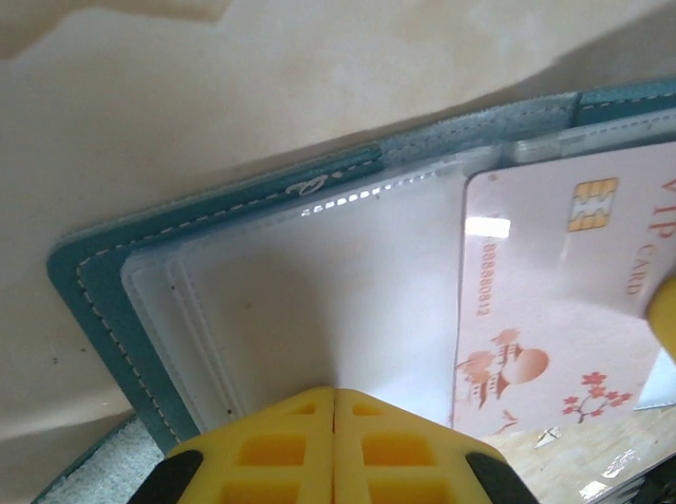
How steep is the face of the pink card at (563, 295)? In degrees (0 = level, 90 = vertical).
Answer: 15 degrees
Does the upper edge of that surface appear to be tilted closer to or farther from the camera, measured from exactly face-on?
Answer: Closer
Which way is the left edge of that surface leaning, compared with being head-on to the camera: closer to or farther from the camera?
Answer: Closer
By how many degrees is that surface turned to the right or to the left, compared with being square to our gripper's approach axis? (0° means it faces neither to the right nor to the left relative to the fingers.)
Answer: Right by 8 degrees
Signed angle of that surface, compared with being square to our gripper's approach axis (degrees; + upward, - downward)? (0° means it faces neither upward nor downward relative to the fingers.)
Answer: -6
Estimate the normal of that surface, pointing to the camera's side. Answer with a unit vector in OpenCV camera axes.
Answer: [0.14, 0.51, -0.85]
